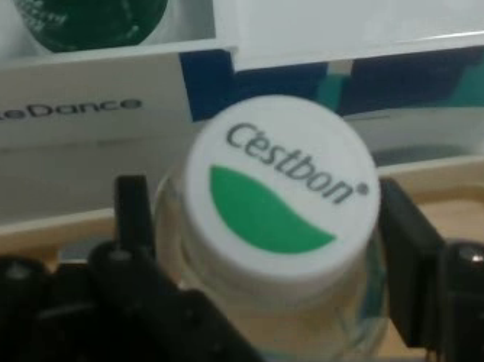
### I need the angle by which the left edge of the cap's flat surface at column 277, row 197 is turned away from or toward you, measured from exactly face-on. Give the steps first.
Normal (right, down, forward): [0.04, -0.47, -0.88]
Result: Toward me by 5°

